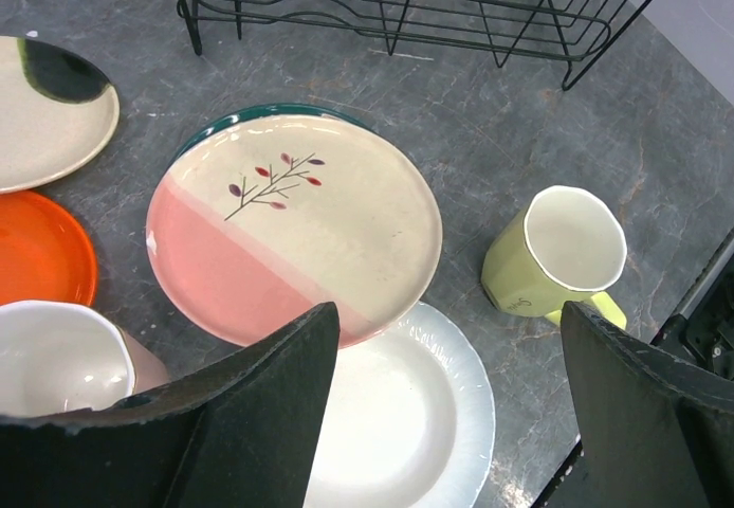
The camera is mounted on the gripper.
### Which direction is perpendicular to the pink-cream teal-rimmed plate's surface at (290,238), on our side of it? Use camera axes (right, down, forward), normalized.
x=0.10, y=-0.49, z=-0.86

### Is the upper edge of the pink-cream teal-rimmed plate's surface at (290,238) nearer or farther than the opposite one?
farther

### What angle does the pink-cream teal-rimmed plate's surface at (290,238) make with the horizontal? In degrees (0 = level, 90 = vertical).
9°

